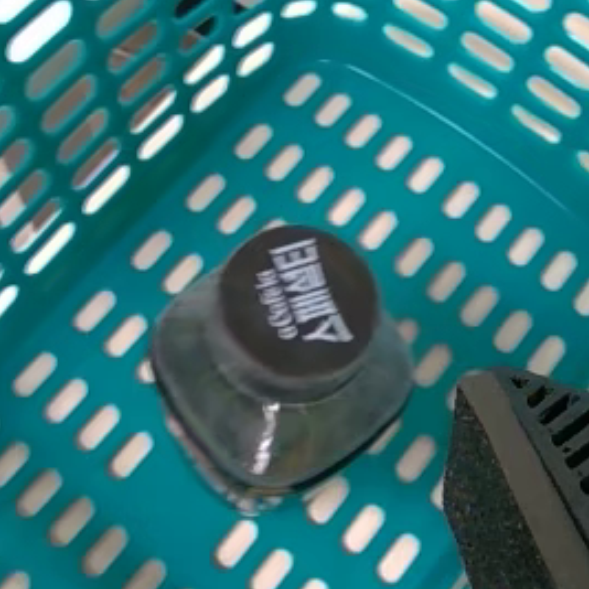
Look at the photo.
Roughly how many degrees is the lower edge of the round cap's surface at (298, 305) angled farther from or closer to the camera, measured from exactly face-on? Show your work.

Normal (right, down, forward): x=0.09, y=-0.36, z=-0.93
Result: 20° closer to the camera

